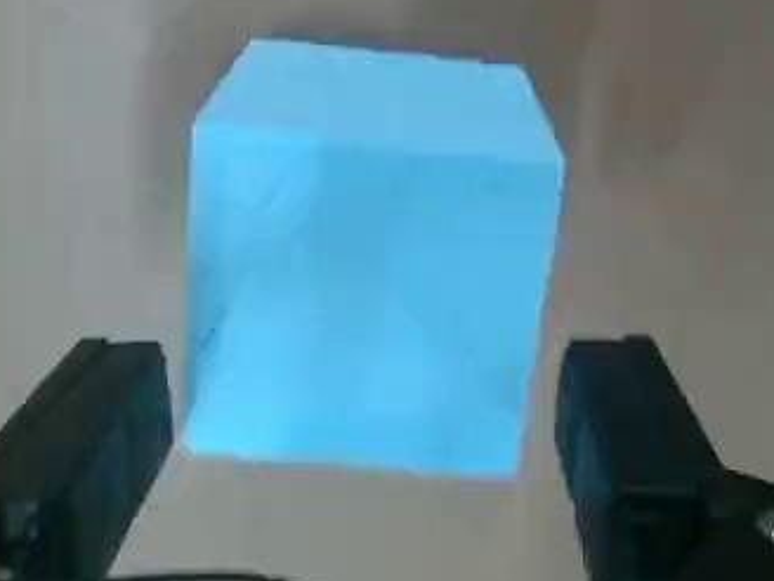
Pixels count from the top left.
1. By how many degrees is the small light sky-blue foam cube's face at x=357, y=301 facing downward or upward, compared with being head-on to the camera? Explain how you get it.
Normal (right, down, forward): x=0.01, y=0.47, z=-0.88
Result: 29° down
